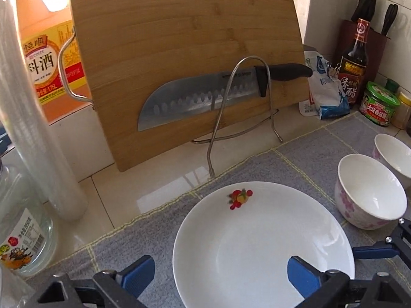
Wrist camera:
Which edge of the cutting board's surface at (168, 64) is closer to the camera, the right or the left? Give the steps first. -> Normal (right, down, forward): x=0.53, y=0.17, z=-0.83
Result: the left edge
